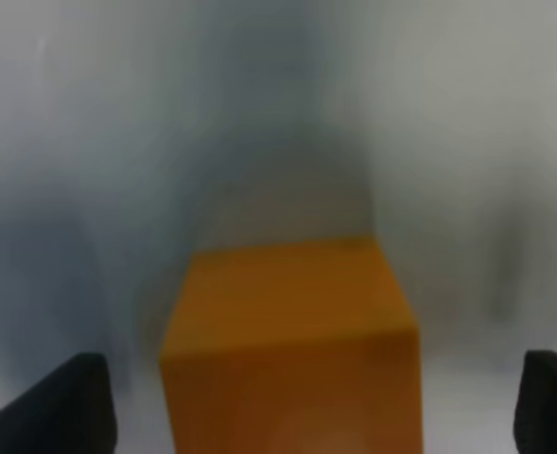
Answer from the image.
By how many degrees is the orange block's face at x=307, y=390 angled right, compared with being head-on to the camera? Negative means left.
4
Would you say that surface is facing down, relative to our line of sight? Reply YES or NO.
YES
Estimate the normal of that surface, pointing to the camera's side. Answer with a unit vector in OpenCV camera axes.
[0.01, 0.27, -0.96]
